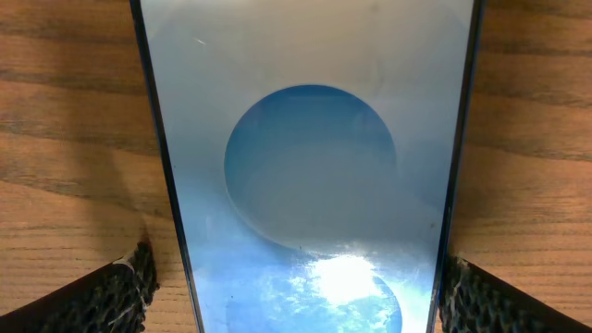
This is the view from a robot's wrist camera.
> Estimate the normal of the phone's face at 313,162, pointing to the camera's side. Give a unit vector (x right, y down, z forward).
x=0.00, y=0.34, z=-0.94
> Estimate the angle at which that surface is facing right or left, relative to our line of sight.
3° right.
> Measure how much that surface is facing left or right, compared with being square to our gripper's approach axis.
1° right.
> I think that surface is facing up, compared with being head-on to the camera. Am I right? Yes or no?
No.
